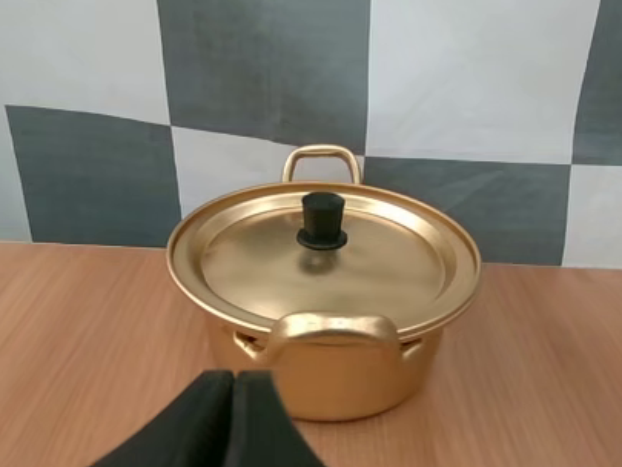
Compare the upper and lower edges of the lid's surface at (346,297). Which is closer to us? The lower edge
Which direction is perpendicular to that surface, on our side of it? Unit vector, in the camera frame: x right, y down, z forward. (0.03, -0.89, -0.46)
